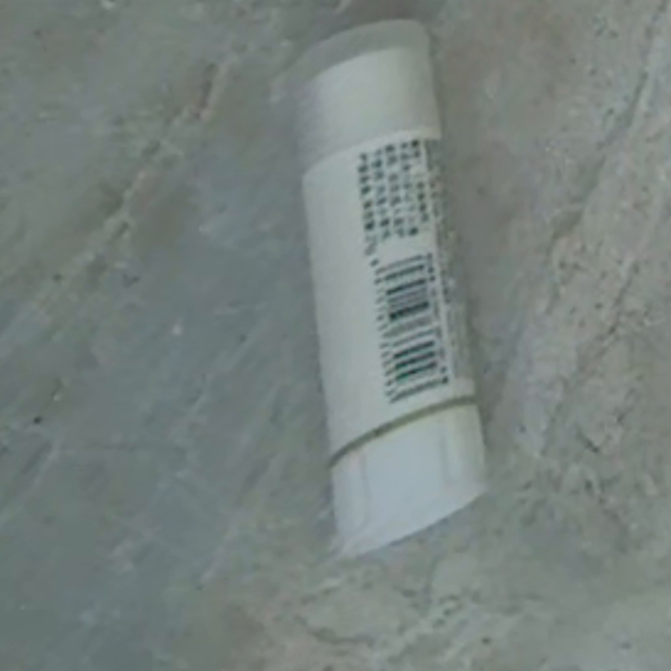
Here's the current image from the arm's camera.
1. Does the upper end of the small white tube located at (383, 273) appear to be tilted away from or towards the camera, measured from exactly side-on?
Away.
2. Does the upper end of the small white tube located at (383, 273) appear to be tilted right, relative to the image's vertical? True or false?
False.
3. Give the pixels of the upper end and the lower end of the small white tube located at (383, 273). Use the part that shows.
(348, 32) and (422, 529)
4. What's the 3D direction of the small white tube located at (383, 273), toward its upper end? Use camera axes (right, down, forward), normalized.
[-0.26, -0.94, 0.23]
